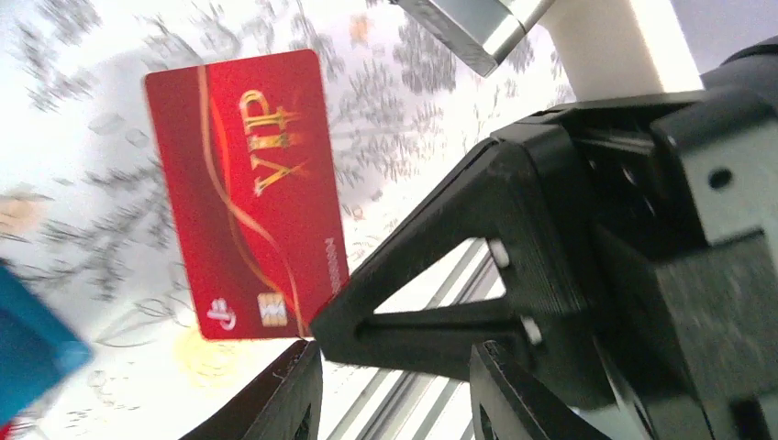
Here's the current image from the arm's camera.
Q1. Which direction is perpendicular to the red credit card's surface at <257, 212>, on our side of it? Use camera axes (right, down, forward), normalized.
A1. (-0.07, 0.21, -0.97)

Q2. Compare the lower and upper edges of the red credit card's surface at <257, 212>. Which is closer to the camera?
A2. upper

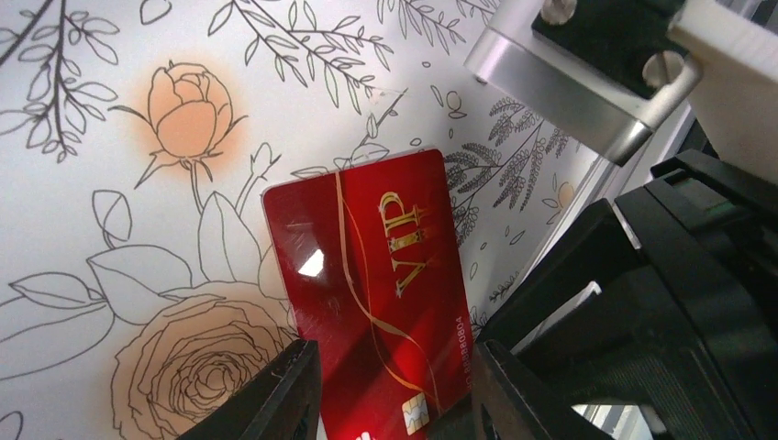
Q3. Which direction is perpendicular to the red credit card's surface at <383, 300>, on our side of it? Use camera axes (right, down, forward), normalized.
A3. (0.56, 0.06, -0.83)

